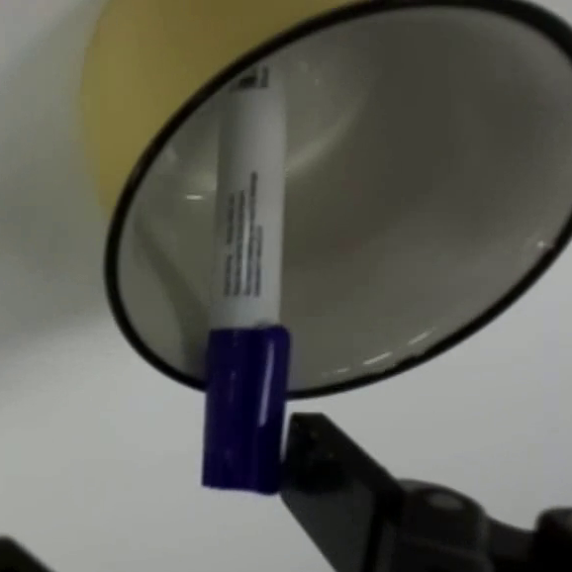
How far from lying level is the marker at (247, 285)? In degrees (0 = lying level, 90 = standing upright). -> 46°
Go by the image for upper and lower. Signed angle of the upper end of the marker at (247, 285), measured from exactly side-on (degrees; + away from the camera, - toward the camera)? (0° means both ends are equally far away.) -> 9
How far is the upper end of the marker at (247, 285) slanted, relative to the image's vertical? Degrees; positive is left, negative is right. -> -1
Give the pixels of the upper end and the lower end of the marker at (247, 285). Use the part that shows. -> (252, 68) and (242, 491)
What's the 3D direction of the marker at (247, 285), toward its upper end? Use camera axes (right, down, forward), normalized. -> [0.00, -0.99, 0.14]
